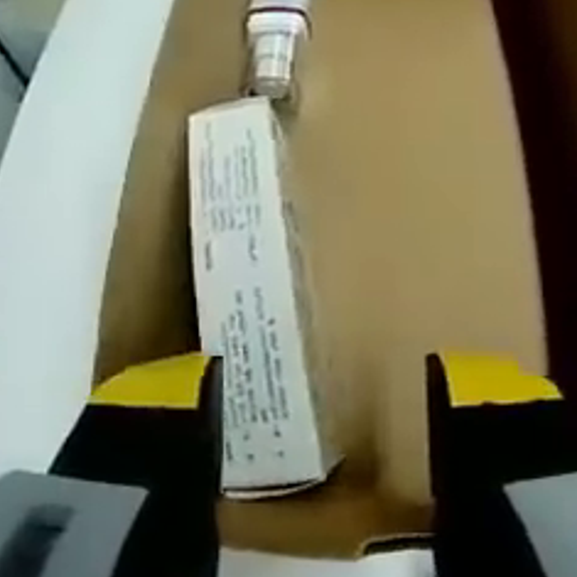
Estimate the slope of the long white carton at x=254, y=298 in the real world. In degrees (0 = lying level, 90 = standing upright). 0°
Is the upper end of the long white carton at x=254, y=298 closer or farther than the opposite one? farther
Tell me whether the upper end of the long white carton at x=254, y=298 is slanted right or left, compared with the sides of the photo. left
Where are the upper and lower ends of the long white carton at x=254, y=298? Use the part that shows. x=231, y=101 and x=287, y=492
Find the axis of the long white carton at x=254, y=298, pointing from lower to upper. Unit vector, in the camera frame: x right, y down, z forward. x=-0.15, y=-0.95, z=0.27
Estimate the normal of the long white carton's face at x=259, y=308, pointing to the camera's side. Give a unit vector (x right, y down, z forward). x=-0.14, y=-0.25, z=-0.96
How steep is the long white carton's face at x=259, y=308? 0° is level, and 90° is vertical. 3°
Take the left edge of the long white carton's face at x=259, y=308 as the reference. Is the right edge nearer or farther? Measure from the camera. nearer
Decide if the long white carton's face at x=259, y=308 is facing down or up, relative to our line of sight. up
